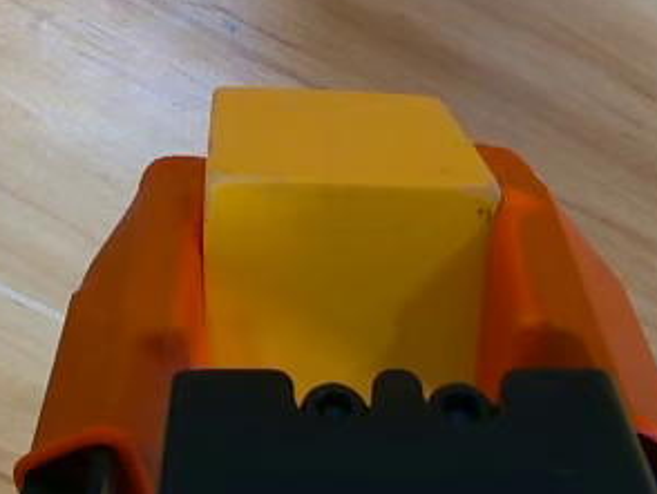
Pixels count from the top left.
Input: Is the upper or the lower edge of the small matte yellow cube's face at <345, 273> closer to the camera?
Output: upper
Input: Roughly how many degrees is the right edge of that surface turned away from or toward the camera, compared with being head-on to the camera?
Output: away by 6°
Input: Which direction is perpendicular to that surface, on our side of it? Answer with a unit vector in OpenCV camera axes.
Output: x=0.07, y=0.48, z=-0.88
